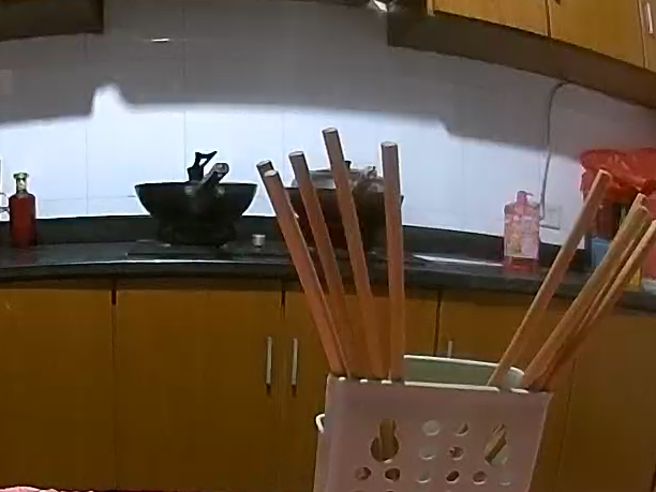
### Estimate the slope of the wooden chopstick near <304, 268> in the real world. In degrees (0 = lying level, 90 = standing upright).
61 deg.

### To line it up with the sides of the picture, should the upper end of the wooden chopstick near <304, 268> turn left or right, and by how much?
Turn it right by 19 deg.

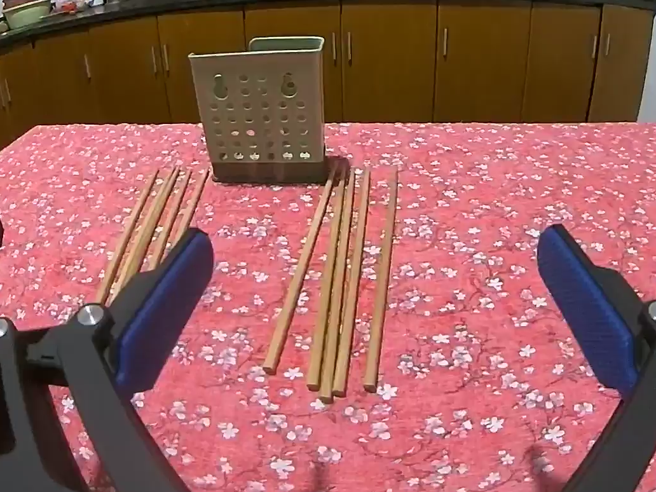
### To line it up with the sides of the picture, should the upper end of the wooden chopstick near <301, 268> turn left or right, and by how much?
Turn it left by 18 deg.

